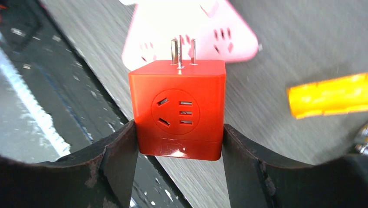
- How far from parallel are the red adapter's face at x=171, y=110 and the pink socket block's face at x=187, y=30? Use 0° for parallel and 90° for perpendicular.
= 5 degrees.
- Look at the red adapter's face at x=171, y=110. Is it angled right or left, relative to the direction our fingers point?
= Left.
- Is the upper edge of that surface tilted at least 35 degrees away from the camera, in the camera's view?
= No.
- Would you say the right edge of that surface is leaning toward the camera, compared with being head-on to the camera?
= Yes.
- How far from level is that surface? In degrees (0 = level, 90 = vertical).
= 18 degrees.
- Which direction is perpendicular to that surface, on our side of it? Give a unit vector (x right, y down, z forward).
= [-0.17, 0.36, -0.92]
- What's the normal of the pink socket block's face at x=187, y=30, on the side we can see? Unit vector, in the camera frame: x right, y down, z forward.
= [-0.21, 0.43, -0.88]
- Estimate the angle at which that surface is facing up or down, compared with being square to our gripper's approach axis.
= 24 degrees up.
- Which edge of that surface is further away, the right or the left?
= The left edge.
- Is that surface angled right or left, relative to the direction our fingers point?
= Left.
